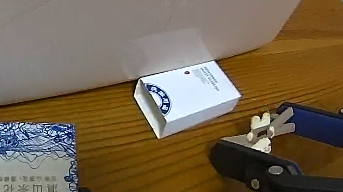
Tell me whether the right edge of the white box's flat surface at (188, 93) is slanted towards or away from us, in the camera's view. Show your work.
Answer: Normal (right, down, forward): (0.35, -0.60, -0.72)
Result: away from us
